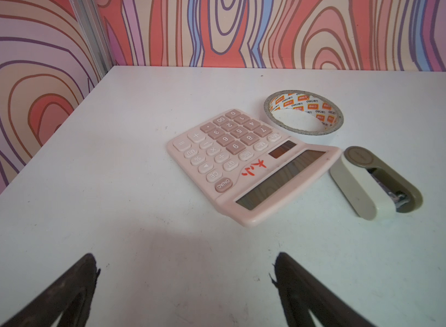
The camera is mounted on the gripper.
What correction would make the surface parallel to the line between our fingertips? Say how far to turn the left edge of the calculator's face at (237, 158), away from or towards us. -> Turn it 7° towards us
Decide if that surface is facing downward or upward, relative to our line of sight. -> Upward
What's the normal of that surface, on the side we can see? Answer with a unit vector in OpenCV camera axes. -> x=0.02, y=-0.70, z=-0.71
